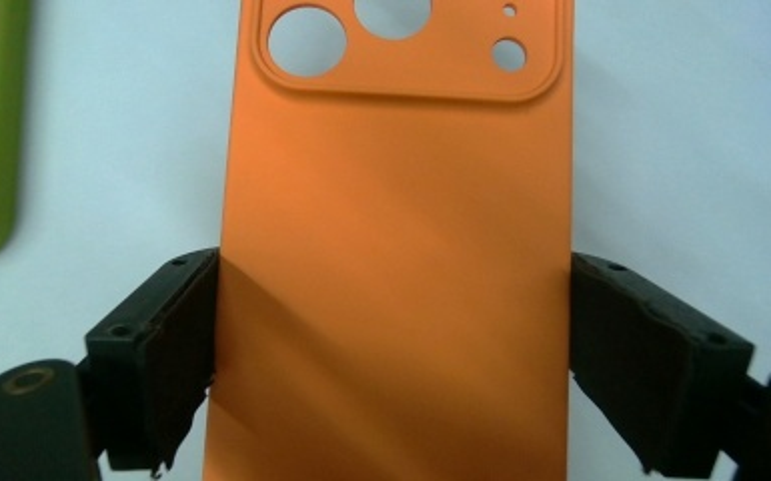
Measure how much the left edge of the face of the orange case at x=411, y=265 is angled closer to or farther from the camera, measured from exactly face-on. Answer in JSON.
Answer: {"direction": "closer", "degrees": 7}
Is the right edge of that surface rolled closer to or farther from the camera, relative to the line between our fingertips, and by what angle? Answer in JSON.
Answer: {"direction": "closer", "degrees": 2}
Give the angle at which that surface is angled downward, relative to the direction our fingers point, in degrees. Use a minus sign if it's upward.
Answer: -21
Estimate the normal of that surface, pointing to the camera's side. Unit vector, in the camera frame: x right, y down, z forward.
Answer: x=0.07, y=-0.05, z=-1.00
